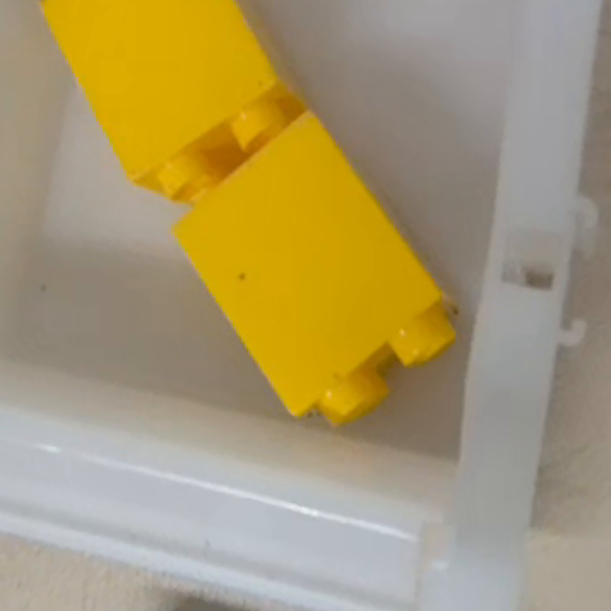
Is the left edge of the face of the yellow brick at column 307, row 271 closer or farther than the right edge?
farther

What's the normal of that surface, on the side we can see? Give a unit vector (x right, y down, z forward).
(-0.23, -0.03, -0.97)

